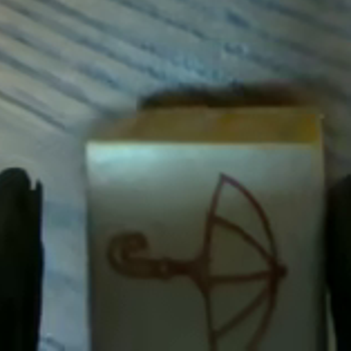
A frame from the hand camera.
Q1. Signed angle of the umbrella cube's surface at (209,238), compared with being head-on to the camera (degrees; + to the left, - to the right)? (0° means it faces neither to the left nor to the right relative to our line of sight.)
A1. 4

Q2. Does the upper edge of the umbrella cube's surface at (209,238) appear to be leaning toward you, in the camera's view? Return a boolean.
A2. true

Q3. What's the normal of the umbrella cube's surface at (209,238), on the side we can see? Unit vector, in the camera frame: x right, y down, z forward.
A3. [-0.11, 0.21, -0.97]

